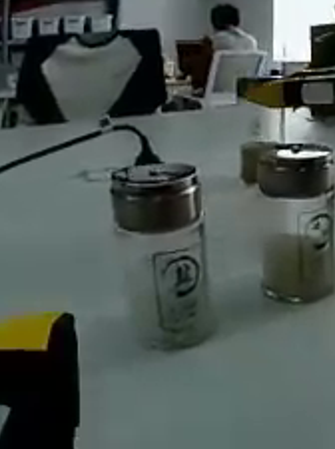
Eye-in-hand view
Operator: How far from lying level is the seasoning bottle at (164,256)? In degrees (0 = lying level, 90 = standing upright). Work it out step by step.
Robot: Ends: upper (156,164); lower (177,348)
Axis, lower to upper (right, down, forward): (-0.07, -0.95, -0.31)
Up: (-0.09, -0.93, -0.36)
Result: 87 deg
